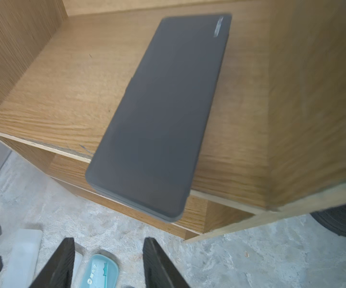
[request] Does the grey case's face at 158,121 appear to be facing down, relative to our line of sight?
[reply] No
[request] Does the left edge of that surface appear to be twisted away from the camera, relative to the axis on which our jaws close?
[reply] Yes
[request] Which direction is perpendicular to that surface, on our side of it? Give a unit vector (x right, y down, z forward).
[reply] (0.06, -0.50, -0.87)
